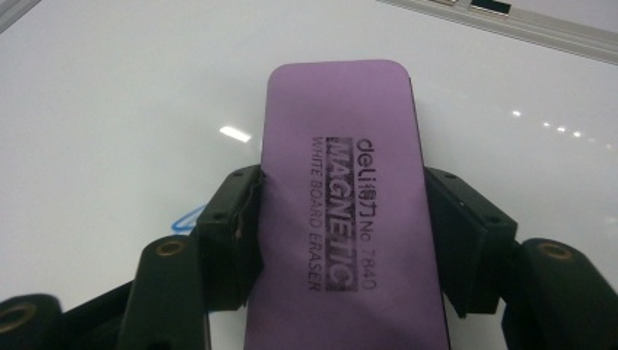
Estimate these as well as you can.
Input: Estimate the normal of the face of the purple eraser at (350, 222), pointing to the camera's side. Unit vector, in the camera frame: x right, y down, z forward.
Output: x=-0.07, y=-0.34, z=-0.94
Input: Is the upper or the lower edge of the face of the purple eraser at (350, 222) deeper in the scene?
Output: The upper edge
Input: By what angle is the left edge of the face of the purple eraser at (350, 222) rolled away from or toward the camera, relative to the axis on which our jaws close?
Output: 5° away from the camera
